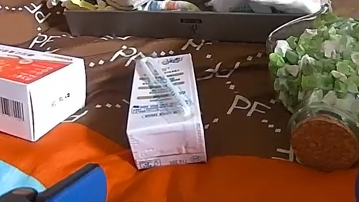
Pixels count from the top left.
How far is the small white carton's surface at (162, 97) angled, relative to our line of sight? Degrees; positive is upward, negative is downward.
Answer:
59
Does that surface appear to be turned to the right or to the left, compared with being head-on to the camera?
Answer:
Left.
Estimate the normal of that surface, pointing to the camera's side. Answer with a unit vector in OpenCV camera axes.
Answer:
(-0.12, -0.84, -0.53)
